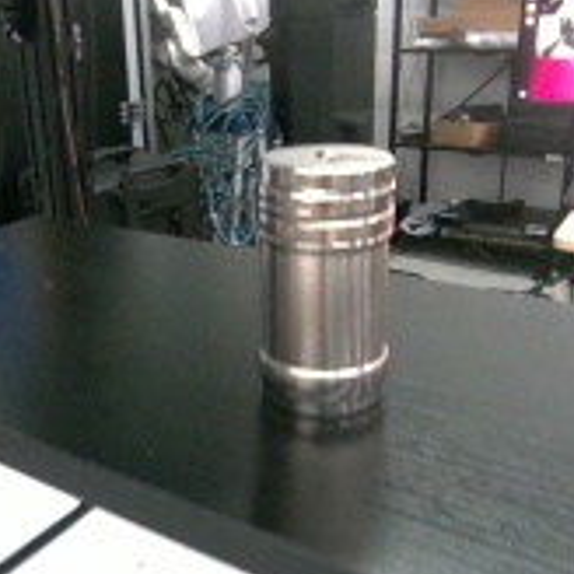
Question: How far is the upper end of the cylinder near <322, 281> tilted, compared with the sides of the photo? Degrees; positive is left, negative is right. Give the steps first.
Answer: Ends: upper <325, 145>; lower <318, 415>
Result: -1

